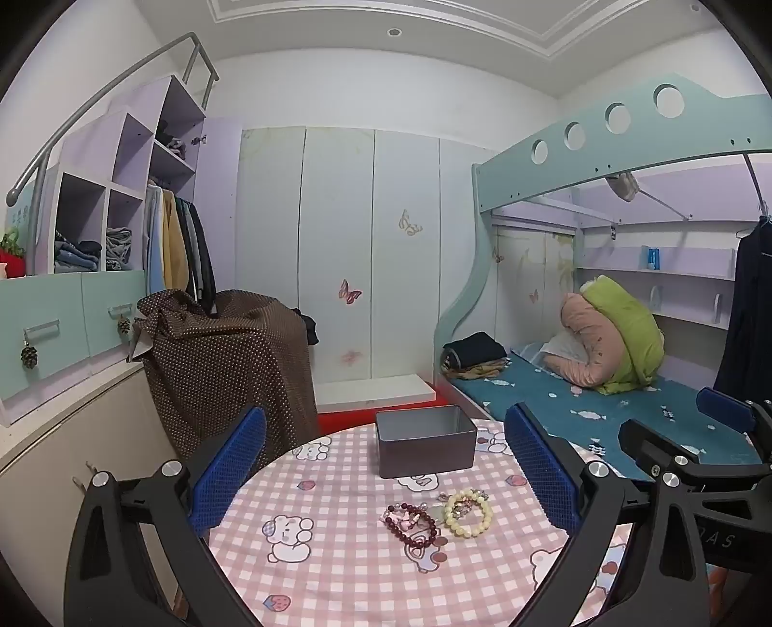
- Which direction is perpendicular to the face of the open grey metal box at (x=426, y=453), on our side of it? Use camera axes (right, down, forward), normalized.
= (0.09, 0.14, -0.99)
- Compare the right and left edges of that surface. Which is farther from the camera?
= the right edge
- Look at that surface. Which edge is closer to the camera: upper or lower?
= the upper edge
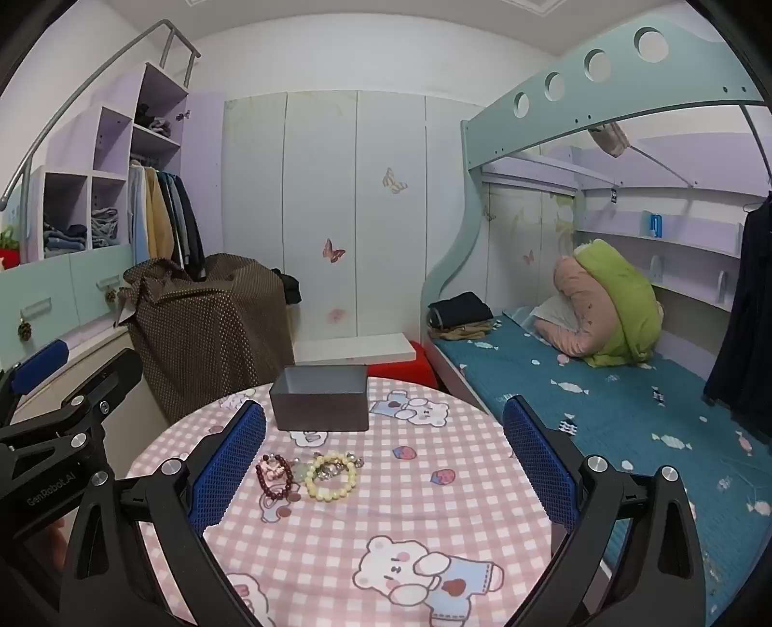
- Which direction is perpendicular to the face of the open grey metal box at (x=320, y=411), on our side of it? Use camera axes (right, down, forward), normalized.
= (0.05, 0.26, -0.96)
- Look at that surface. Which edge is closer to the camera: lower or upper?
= the upper edge
